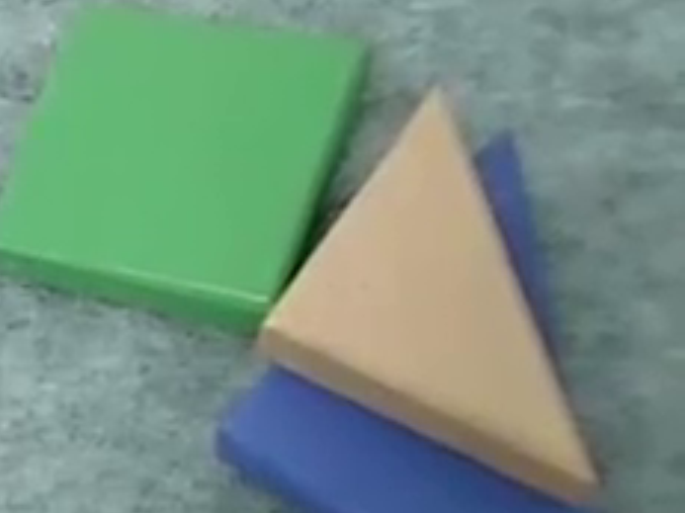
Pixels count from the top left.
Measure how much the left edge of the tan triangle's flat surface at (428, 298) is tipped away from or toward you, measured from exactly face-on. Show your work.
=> Normal (right, down, forward): x=0.10, y=-0.48, z=-0.87
Result: 10 degrees toward
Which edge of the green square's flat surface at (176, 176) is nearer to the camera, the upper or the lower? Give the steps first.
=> Normal (right, down, forward): x=0.11, y=-0.45, z=-0.89
Result: lower
